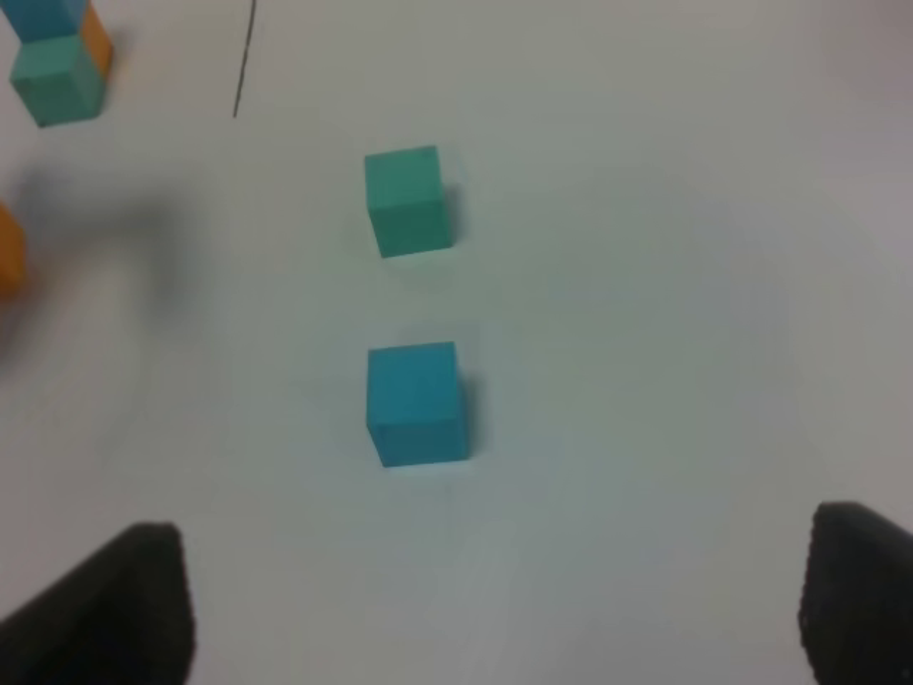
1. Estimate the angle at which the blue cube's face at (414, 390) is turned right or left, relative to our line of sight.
10° left
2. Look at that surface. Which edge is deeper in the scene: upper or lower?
the upper edge
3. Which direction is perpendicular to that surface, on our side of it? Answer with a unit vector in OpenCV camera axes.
x=-0.10, y=-0.59, z=-0.80
